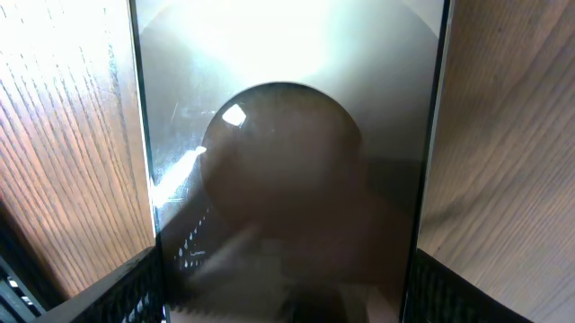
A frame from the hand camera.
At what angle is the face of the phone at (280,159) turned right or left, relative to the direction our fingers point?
left by 2 deg

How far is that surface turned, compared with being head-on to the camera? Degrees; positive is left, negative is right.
4

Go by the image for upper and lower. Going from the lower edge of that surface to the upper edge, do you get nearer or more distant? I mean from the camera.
nearer

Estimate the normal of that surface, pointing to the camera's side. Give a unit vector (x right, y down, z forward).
[-0.04, 0.31, -0.95]

